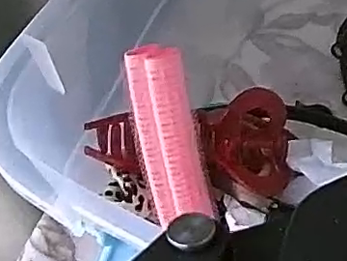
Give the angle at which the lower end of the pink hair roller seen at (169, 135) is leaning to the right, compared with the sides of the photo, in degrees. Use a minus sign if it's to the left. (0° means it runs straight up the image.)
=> 12
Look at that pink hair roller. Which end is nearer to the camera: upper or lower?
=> upper
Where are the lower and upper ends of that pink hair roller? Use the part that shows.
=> (190, 224) and (154, 44)
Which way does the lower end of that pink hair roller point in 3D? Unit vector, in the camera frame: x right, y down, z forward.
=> x=0.16, y=0.98, z=0.15
